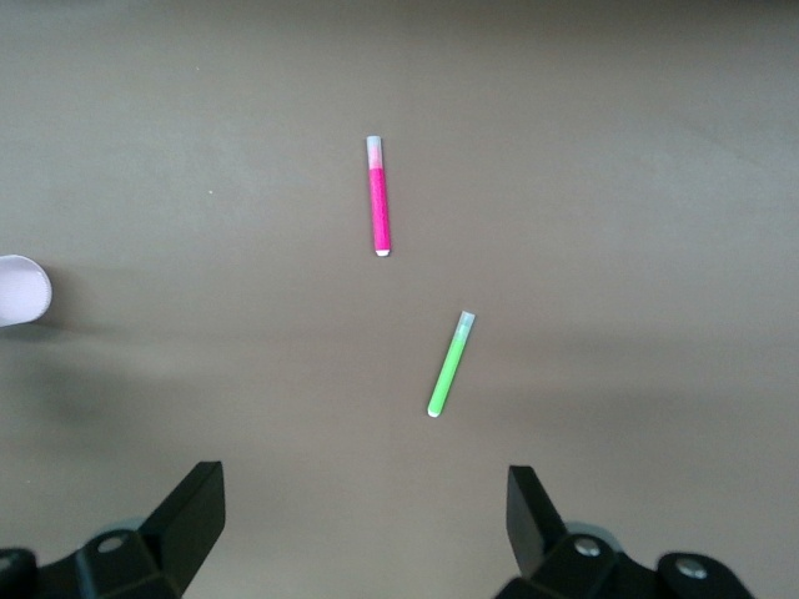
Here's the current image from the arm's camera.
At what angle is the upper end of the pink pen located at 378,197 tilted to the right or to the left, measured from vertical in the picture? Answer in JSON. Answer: {"direction": "left", "degrees": 5}
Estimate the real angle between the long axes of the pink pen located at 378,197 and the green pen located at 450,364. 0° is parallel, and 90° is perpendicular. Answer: 23°
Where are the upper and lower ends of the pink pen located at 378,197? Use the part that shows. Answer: 373,136 and 383,256
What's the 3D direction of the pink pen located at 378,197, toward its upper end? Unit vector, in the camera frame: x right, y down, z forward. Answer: [-0.08, -0.99, -0.12]
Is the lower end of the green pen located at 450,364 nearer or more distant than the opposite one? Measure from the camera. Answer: more distant
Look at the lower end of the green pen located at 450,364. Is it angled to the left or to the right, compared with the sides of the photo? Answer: left
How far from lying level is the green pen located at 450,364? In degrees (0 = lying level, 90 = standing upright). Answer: 1°
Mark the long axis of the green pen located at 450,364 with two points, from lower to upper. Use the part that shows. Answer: 432,416 and 469,312
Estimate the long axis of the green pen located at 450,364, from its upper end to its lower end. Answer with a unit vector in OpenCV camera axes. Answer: [-0.32, 0.94, 0.12]
